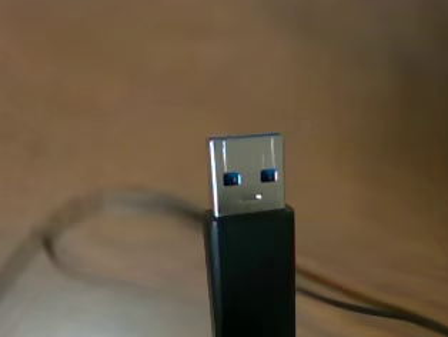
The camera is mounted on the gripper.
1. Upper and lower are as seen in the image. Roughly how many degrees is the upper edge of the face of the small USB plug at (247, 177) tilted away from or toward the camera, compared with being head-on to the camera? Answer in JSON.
{"direction": "toward", "degrees": 1}
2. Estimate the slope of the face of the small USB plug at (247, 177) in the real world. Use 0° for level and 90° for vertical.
14 degrees
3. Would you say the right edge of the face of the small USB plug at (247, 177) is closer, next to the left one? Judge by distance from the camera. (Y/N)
N
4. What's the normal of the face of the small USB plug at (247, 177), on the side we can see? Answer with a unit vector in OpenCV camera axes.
(0.17, 0.00, -0.99)
